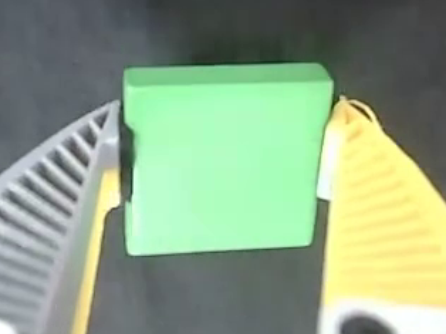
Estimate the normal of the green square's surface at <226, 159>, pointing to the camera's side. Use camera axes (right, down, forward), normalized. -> [0.19, 0.58, -0.79]
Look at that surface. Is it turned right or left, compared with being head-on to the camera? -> Right
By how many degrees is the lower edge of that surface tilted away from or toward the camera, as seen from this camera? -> 35° away from the camera
